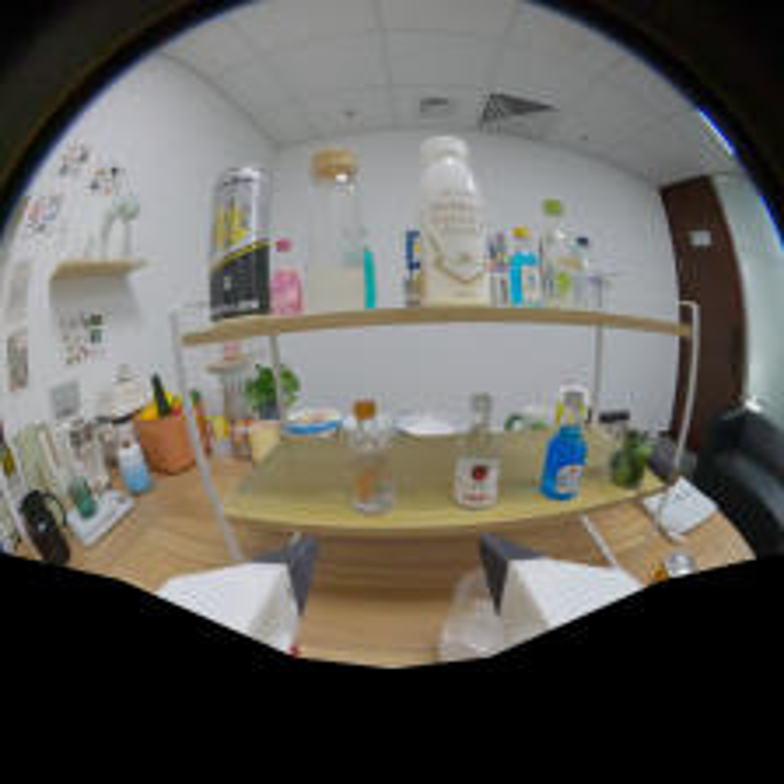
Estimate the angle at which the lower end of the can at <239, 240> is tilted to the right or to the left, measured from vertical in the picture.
2° left
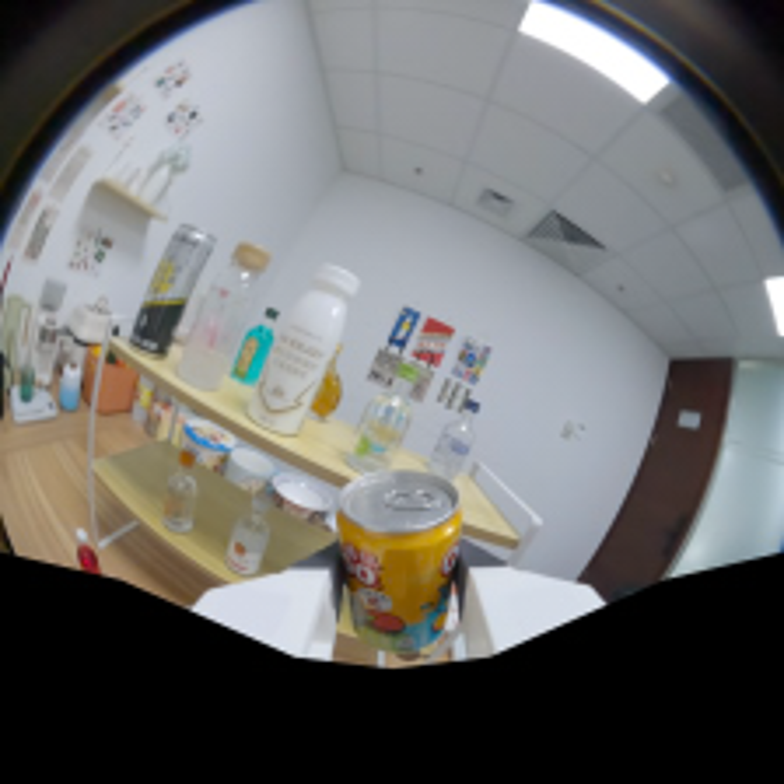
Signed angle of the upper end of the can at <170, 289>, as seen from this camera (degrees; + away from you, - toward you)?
-1
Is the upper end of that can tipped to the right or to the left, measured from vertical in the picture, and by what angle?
23° right
